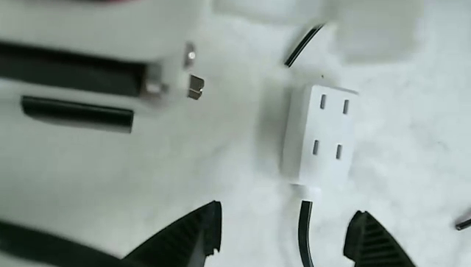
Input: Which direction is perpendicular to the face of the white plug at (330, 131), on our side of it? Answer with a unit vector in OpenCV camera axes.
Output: x=0.30, y=0.04, z=-0.95
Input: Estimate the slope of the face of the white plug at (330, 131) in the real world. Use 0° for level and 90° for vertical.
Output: 3 degrees
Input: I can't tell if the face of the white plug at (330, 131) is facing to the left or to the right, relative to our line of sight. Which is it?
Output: right
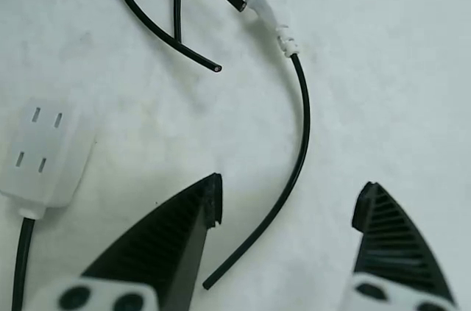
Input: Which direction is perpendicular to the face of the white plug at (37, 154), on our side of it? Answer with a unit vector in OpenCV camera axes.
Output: x=-0.09, y=-0.10, z=-0.99
